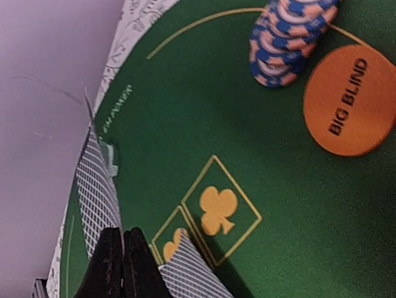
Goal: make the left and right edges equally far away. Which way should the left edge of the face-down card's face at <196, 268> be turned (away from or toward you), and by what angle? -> Turn it 55° toward me.
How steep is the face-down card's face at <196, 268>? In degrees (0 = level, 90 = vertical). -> 10°.
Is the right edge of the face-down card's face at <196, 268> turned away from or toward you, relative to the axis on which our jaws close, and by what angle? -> 66° toward me.
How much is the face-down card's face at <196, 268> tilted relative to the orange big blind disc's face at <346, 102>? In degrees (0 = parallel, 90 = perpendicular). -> 11°.
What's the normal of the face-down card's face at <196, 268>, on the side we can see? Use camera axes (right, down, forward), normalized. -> [-0.83, -0.25, -0.50]
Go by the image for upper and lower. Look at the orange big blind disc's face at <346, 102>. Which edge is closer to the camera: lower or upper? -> The lower edge.
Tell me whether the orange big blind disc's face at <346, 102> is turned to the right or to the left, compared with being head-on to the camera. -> To the left.
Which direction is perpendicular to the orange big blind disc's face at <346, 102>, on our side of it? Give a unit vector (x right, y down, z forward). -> [-0.76, -0.14, -0.64]
